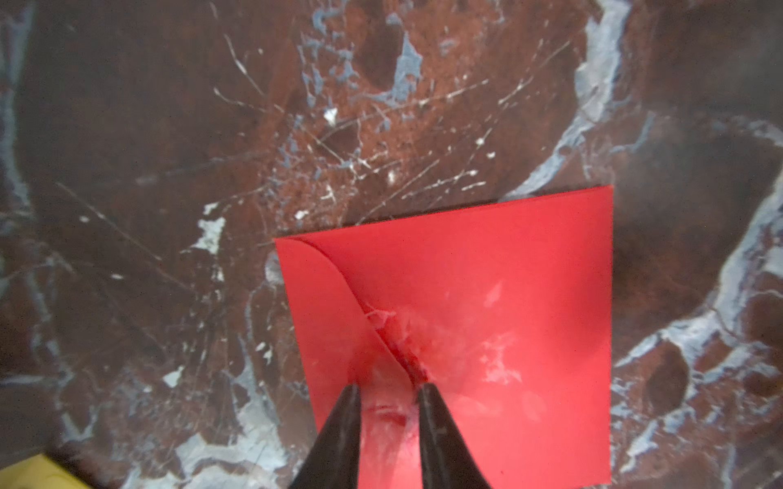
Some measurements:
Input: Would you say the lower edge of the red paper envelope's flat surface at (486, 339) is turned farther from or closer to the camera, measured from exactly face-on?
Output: farther
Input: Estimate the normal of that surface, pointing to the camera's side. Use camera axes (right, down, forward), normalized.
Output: x=0.06, y=0.17, z=-0.98
